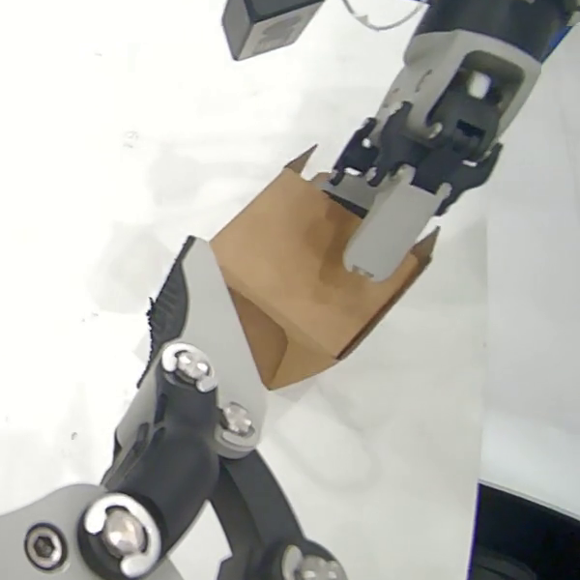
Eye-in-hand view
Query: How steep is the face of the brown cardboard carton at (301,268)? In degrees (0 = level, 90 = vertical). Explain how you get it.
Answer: Normal (right, down, forward): [0.38, -0.37, -0.85]
Up: [0.44, -0.50, -0.75]
Result: 10°
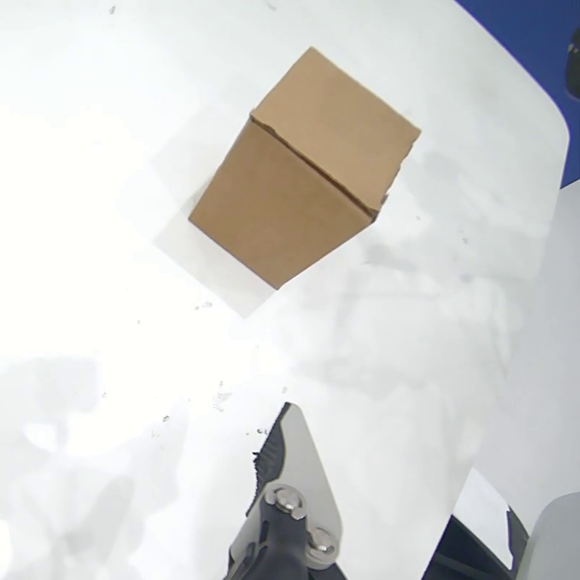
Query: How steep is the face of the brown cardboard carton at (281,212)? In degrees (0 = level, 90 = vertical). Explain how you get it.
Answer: Normal (right, down, forward): [-0.35, 0.67, -0.65]
Up: [0.58, -0.38, -0.72]
Result: 90°
